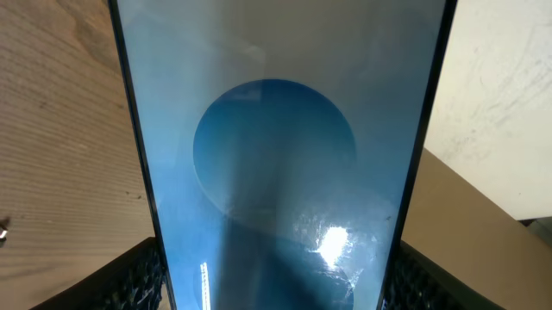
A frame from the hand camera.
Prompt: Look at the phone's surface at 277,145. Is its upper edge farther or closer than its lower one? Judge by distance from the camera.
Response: closer

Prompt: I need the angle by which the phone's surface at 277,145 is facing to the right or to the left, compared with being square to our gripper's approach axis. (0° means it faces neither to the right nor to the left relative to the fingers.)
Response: 5 degrees left

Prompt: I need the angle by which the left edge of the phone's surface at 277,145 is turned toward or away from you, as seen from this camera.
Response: 5 degrees away

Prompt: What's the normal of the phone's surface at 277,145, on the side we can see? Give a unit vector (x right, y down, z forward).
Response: [-0.09, 0.37, -0.92]

